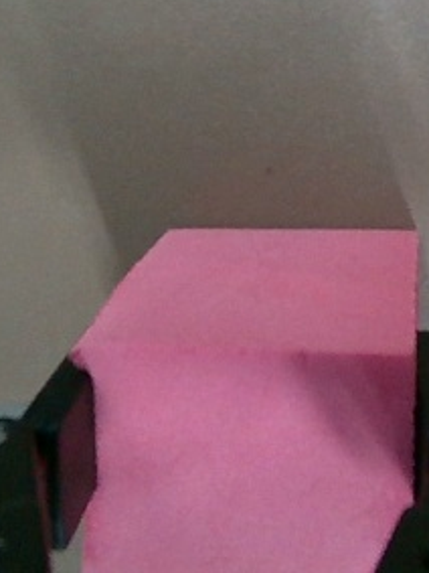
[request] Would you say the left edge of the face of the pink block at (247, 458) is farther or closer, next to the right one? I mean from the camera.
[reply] farther
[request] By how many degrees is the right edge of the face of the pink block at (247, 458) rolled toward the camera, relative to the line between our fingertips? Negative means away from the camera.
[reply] 8
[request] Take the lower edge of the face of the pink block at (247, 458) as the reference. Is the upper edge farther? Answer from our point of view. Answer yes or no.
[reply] no
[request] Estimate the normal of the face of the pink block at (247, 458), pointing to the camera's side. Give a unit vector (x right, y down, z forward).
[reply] [-0.26, 0.31, -0.92]
